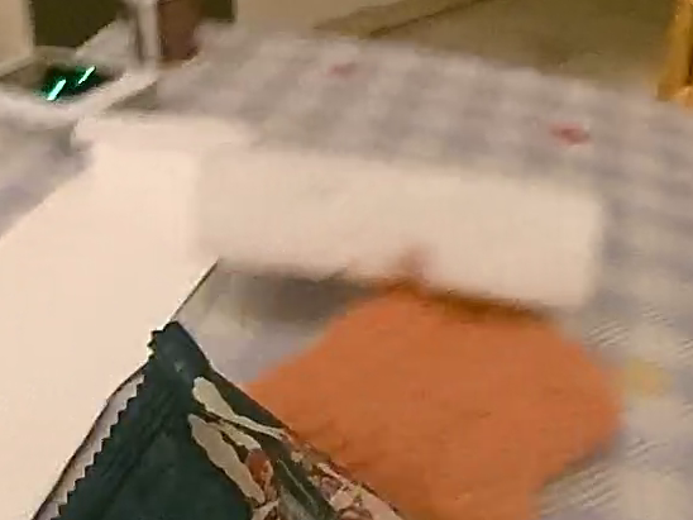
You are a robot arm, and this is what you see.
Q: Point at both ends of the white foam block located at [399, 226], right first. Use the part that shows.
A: [600, 264] and [197, 198]
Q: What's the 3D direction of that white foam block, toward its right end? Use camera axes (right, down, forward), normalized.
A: [0.97, 0.16, -0.19]
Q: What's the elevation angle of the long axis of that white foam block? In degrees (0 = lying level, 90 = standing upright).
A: 1 degree.
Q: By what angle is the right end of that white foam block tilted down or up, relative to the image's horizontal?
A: 9 degrees down.
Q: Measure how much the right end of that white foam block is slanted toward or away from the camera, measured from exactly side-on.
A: 8 degrees toward.
